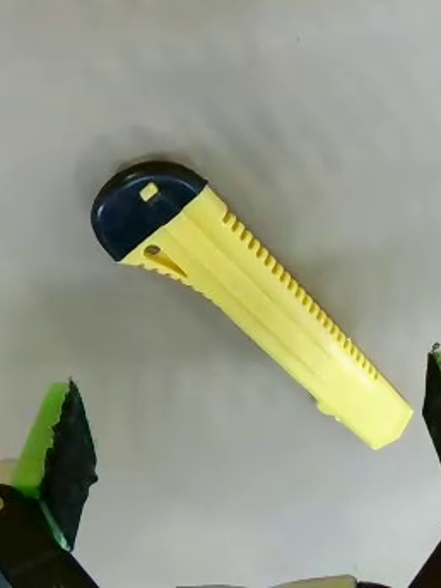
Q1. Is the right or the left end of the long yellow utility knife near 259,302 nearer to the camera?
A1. Left.

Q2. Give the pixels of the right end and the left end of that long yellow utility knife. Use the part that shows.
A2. 401,433 and 120,168

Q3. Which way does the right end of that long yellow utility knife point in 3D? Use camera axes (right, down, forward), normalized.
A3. x=0.67, y=0.62, z=0.40

